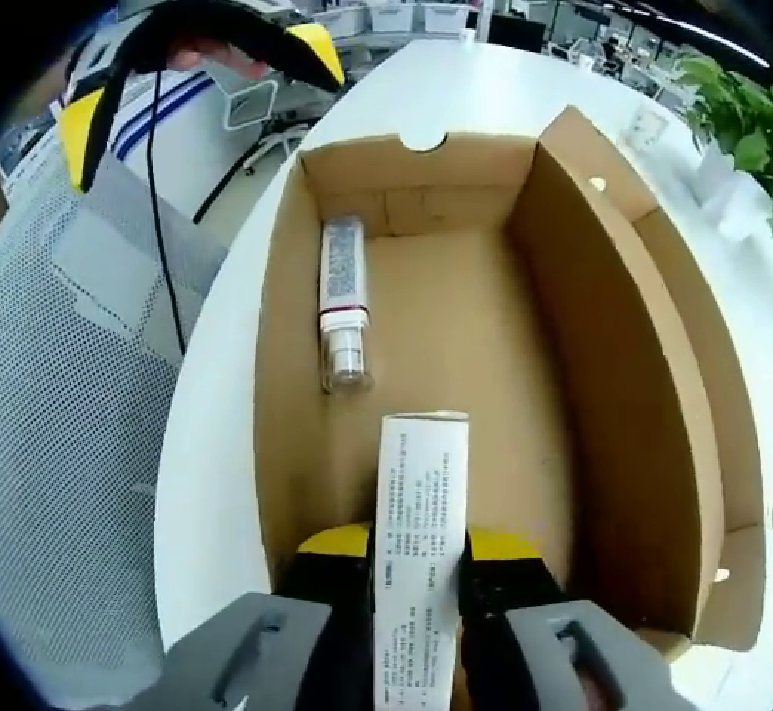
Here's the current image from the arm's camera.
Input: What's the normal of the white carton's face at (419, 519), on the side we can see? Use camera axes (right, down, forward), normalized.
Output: [-0.05, -0.41, -0.91]
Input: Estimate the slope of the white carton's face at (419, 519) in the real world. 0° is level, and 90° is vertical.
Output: 2°
